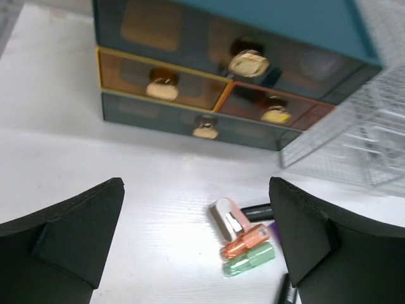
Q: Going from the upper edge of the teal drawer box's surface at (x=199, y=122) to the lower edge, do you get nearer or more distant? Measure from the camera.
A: More distant
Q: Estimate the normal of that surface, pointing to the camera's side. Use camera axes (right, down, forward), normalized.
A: [-0.02, 0.89, -0.46]
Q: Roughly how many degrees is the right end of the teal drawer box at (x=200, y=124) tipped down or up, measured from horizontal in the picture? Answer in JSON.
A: {"direction": "down", "degrees": 10}
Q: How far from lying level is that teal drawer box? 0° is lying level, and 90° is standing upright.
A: 0 degrees
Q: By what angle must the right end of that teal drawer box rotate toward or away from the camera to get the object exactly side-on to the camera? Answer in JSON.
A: {"turn": "toward", "degrees": 15}
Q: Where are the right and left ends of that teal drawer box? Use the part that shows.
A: (x=298, y=142) and (x=99, y=105)
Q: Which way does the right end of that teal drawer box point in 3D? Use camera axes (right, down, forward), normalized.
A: [0.96, 0.15, 0.25]
